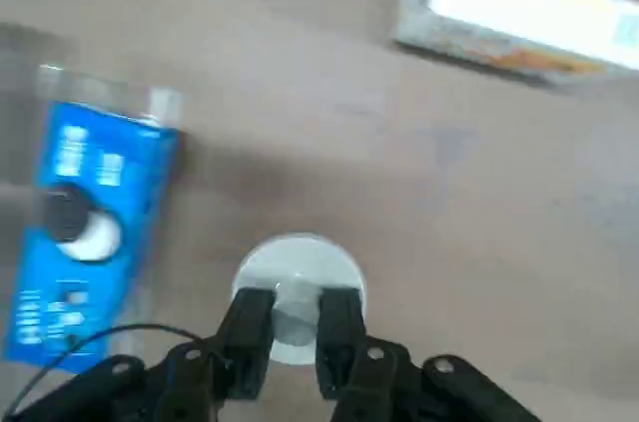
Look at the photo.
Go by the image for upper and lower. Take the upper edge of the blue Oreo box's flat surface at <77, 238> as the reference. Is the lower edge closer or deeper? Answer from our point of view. deeper
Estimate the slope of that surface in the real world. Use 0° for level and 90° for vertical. 0 deg
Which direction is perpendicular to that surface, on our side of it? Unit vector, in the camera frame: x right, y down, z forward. [0.09, 0.22, -0.97]
